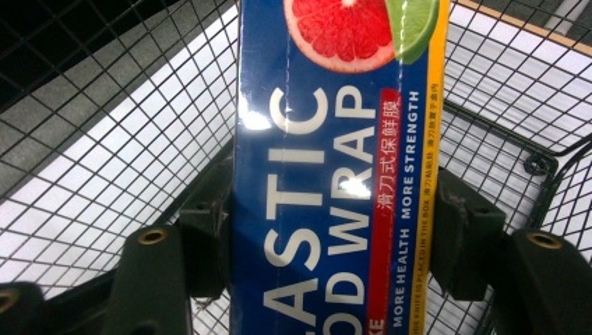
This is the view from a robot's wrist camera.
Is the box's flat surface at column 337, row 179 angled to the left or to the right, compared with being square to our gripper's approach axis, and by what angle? 1° left
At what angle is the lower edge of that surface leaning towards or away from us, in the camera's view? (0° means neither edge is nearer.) 3° away
